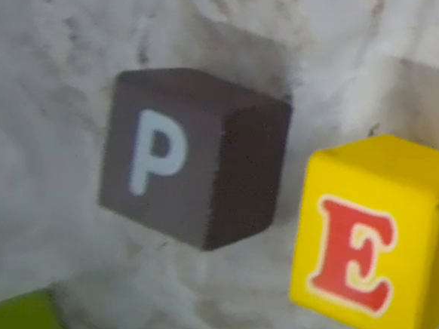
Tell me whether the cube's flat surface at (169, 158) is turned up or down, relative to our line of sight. Down
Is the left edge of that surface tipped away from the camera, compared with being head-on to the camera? Yes
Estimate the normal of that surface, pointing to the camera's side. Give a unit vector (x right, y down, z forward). (-0.77, 0.18, -0.61)
